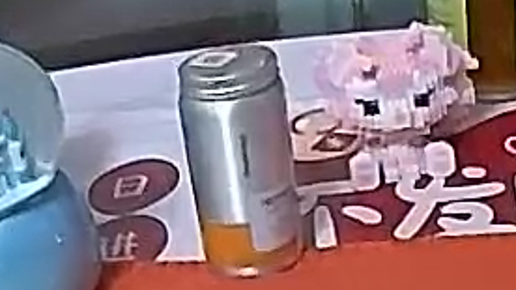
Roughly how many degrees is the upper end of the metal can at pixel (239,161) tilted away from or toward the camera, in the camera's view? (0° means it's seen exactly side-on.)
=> 22° toward the camera
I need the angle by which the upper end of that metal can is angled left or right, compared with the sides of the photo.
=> 7° left
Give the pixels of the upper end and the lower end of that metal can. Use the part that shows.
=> (226,46) and (253,275)
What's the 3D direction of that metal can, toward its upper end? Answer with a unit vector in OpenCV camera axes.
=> x=-0.11, y=-0.93, z=-0.36
